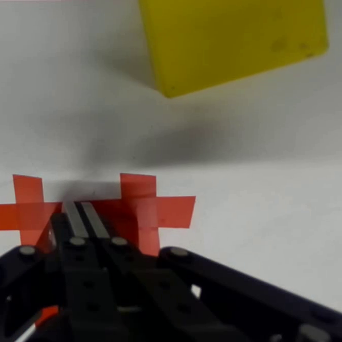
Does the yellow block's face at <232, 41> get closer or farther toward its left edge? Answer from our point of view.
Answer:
closer
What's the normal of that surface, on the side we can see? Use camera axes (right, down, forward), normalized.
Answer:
[0.07, 0.27, -0.96]
